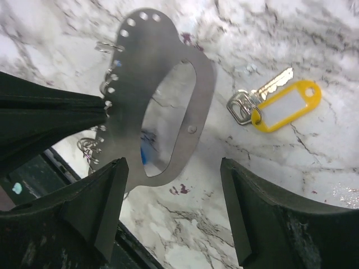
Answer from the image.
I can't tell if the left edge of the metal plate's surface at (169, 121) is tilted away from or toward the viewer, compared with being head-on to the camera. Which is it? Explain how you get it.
Normal (right, down, forward): (-0.48, 0.14, -0.87)
Result: away
